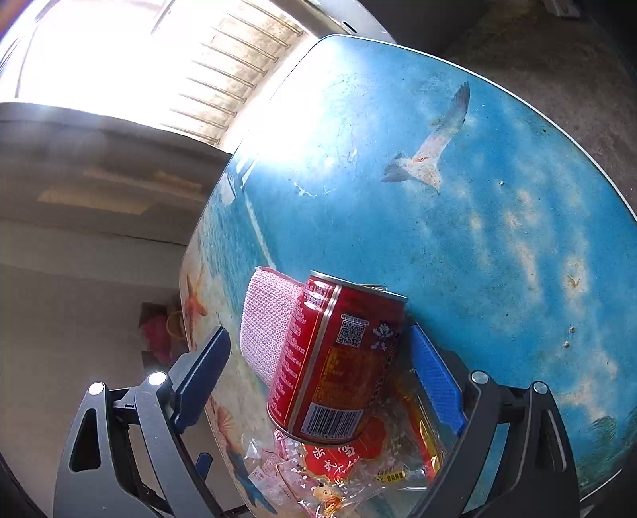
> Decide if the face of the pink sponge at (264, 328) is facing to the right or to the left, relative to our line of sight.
left
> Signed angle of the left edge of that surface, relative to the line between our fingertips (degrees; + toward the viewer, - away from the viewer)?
-43
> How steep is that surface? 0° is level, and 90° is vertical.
1 deg
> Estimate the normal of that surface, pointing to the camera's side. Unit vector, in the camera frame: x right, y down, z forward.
[-0.68, -0.13, -0.72]
